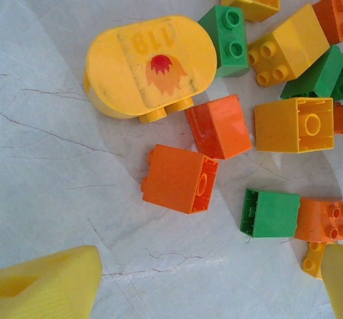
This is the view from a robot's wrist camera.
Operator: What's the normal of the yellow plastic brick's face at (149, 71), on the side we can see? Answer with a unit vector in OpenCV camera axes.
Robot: x=0.32, y=0.06, z=-0.94
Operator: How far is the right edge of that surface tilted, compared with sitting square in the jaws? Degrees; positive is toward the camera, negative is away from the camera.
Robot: -27
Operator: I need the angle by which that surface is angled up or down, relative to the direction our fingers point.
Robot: 22 deg up
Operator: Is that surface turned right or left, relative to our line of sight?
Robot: right
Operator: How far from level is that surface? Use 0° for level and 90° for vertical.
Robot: 1 deg
